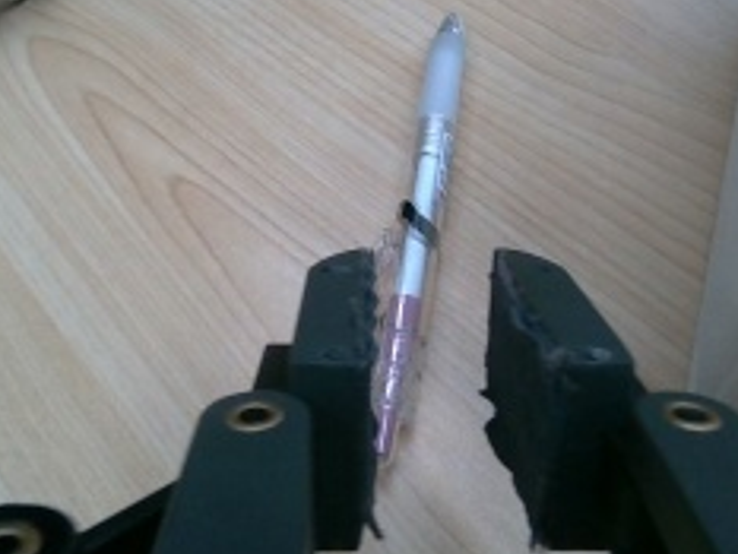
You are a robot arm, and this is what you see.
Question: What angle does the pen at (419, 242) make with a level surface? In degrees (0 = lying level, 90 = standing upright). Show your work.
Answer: Ends: upper (454, 14); lower (384, 464)
Axis, lower to upper (right, down, forward): (0.16, -0.82, 0.54)
Up: (-0.04, -0.57, -0.82)
Result: 1°.

